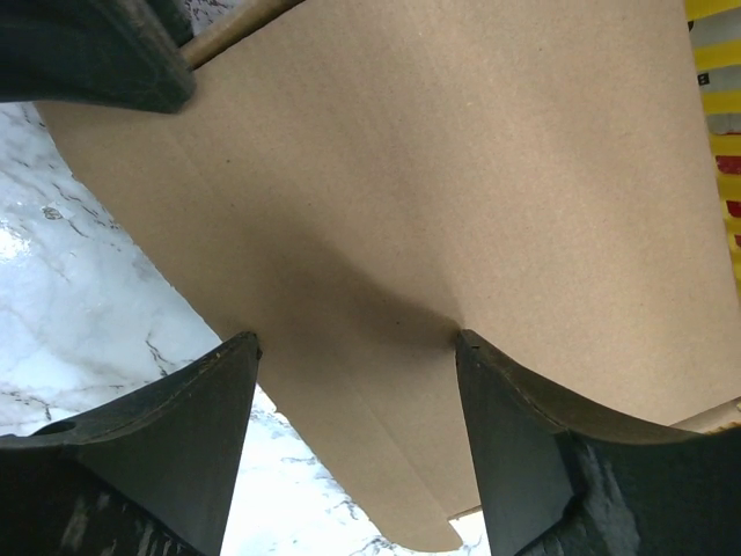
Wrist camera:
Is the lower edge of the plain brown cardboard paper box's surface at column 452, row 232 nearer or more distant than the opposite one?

More distant

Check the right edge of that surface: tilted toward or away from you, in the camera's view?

Away

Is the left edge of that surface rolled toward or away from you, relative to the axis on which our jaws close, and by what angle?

6° toward

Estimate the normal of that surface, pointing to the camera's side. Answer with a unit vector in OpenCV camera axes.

(0.09, 0.38, -0.92)

